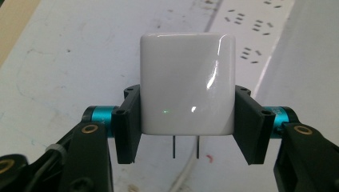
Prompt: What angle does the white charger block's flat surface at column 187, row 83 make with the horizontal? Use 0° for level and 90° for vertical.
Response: 15 deg

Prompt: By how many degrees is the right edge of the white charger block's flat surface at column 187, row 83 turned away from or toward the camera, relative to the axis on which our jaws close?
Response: 2 deg toward

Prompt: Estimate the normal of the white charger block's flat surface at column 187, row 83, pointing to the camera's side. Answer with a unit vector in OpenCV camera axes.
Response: (-0.03, 0.08, -1.00)

